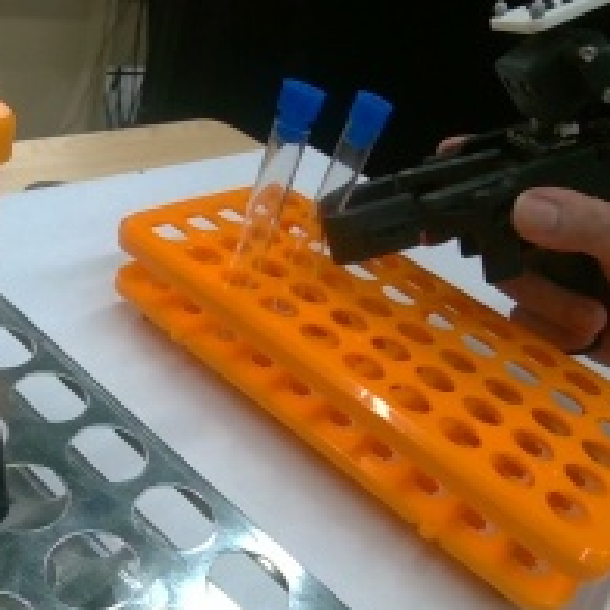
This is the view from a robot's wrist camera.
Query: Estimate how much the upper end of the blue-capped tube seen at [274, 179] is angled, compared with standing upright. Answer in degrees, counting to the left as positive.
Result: -1
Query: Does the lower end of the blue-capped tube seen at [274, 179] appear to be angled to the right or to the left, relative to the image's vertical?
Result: Left
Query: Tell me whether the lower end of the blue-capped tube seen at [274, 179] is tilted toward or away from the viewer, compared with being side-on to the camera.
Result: Away
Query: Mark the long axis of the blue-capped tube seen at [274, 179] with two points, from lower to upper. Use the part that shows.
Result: [243, 269] and [307, 84]
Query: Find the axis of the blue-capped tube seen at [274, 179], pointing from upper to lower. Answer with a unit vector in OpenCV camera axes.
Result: x=-0.34, y=0.81, z=0.48
